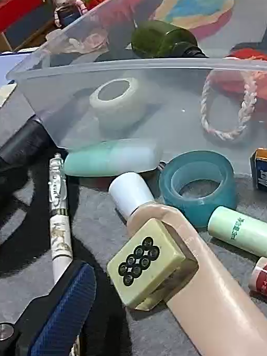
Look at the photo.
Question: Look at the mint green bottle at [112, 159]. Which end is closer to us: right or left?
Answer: the right end

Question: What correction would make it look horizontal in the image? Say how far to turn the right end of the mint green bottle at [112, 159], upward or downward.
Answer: turn it 8 degrees downward

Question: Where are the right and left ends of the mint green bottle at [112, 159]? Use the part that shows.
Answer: [160, 153] and [64, 166]

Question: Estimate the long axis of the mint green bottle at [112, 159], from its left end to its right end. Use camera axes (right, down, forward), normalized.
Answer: x=0.81, y=-0.07, z=-0.58

